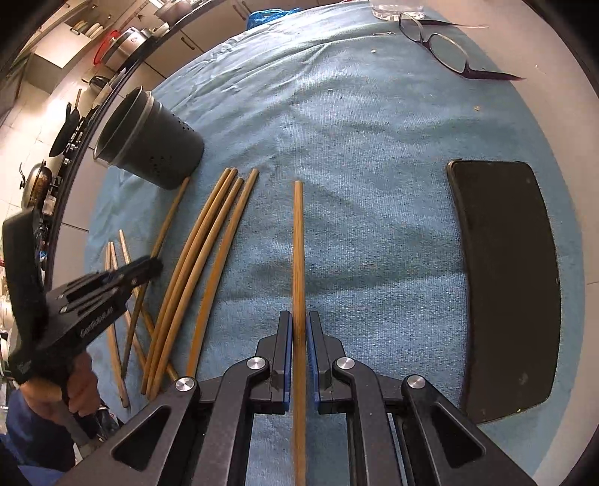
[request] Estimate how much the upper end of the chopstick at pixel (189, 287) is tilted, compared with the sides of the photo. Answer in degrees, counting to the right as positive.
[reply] 22
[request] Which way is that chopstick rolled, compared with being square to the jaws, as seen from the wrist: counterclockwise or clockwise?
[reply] Clockwise
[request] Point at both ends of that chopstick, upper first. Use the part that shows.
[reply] (242, 179) and (152, 400)
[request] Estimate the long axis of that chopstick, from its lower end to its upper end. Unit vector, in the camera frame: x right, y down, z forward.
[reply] [0.42, -0.90, 0.16]
